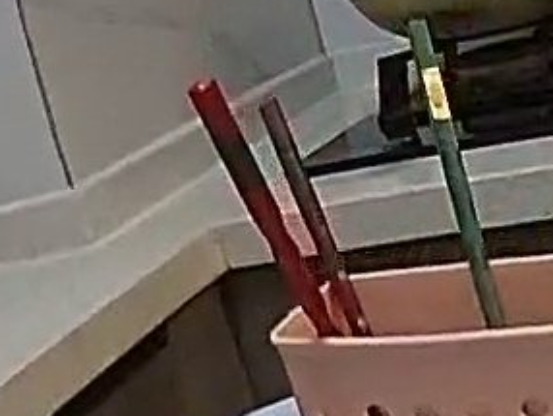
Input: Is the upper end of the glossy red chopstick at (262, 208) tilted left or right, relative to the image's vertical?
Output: Left.
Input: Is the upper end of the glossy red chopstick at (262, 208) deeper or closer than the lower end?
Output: Closer.
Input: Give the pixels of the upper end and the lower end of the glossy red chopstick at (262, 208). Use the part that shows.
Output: (198, 80) and (329, 335)
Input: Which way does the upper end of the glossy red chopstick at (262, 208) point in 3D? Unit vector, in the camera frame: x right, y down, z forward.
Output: x=-0.40, y=-0.78, z=-0.49
